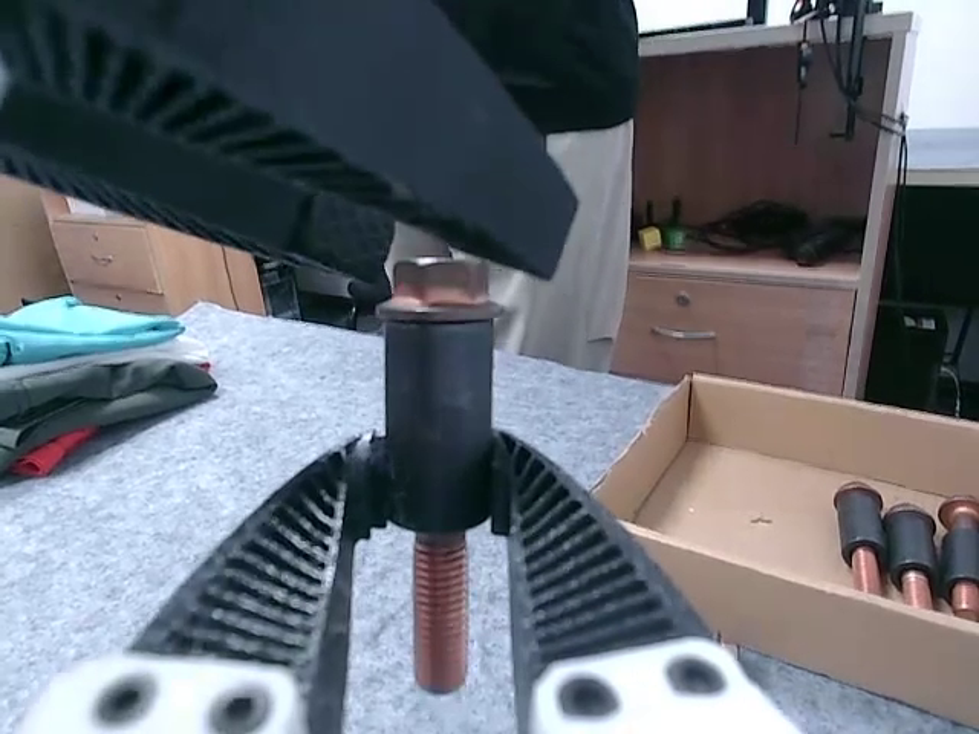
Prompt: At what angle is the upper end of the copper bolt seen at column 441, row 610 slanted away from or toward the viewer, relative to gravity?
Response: Away from the viewer by 11 deg

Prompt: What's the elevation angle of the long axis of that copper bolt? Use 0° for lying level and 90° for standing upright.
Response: 78 deg

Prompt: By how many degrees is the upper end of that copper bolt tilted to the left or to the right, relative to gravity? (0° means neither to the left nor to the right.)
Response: To the right by 6 deg

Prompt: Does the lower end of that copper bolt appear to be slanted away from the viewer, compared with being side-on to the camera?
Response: Yep

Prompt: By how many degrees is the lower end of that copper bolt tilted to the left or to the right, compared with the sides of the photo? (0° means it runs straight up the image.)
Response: To the right by 1 deg

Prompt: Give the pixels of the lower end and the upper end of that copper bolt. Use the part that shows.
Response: column 443, row 693 and column 439, row 533

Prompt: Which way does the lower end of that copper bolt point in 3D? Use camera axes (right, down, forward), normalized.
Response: [0.01, 0.98, 0.22]

